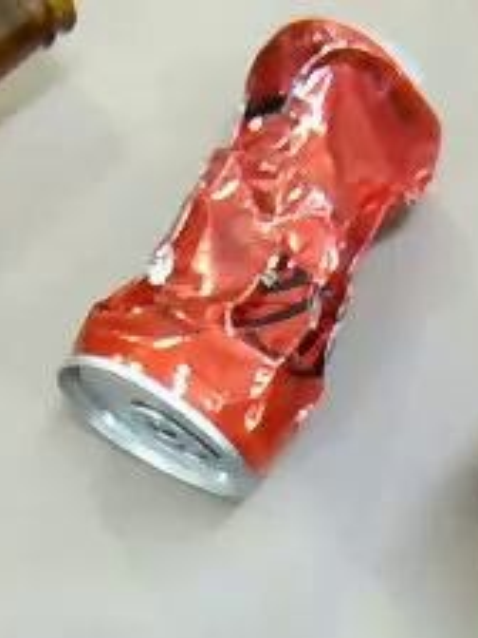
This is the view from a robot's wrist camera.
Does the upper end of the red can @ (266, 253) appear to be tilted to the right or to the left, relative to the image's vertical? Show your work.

Ends: upper (381, 45); lower (148, 461)
Result: Right

